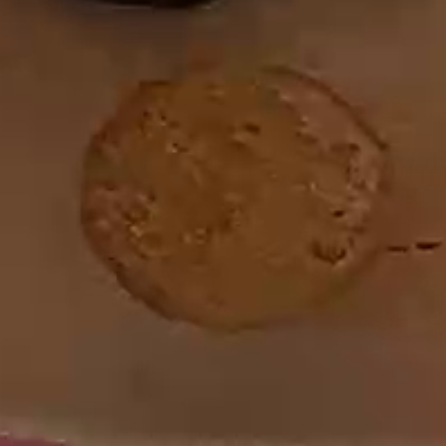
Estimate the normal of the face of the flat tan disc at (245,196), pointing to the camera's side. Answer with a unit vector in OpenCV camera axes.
x=0.04, y=0.03, z=-1.00
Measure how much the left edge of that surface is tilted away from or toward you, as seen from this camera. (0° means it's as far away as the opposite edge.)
3° toward
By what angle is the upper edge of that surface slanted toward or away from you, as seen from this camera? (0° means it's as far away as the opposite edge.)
0°
